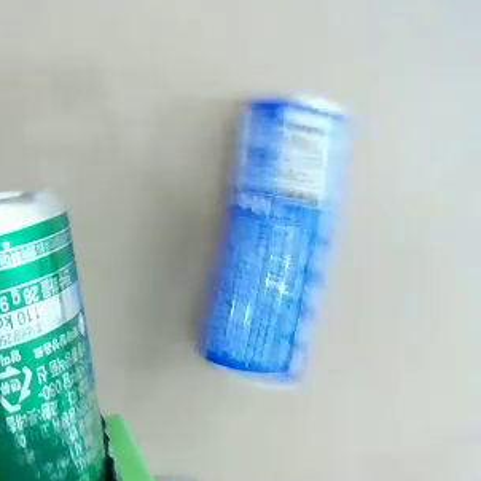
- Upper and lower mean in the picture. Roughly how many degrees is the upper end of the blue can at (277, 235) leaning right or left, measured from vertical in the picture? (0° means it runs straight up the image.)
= right by 10°
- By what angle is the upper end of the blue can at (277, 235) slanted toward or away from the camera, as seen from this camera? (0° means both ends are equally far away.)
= toward the camera by 4°
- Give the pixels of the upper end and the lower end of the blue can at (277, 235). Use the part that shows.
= (297, 95) and (246, 374)
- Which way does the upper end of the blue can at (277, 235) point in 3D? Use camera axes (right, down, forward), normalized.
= [0.19, -0.98, -0.08]
